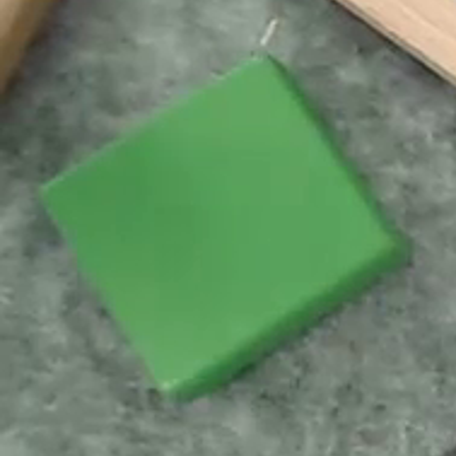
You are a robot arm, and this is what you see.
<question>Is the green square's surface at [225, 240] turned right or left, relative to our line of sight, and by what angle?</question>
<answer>22 deg left</answer>
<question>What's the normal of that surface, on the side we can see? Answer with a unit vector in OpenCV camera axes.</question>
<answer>(-0.36, -0.13, -0.92)</answer>
